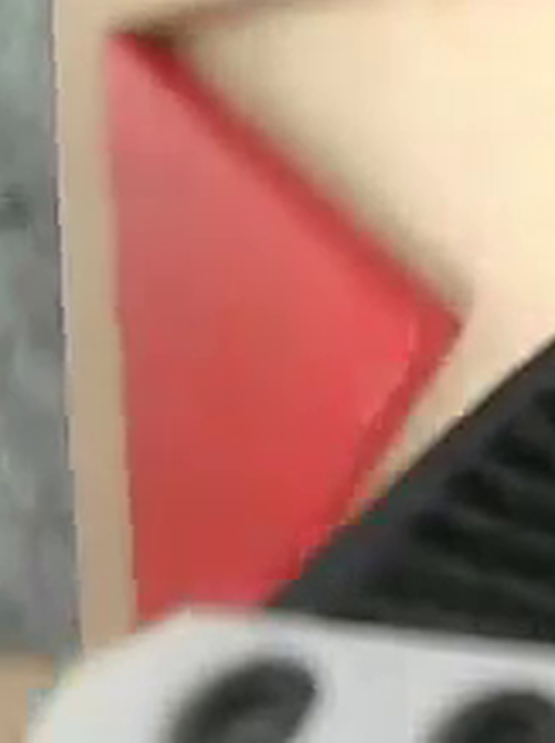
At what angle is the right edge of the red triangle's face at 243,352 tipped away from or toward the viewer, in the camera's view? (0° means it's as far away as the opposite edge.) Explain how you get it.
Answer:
Normal (right, down, forward): x=-0.66, y=0.05, z=-0.75
Result: 42 deg toward.
